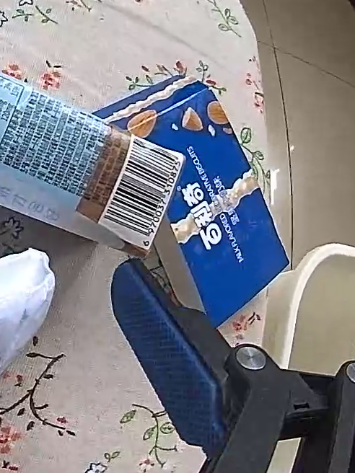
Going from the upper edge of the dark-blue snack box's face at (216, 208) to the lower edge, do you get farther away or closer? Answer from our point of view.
closer

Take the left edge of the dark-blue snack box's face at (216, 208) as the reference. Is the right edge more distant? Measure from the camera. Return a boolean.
true

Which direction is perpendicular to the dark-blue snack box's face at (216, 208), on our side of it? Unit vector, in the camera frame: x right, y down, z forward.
[0.53, -0.14, -0.84]

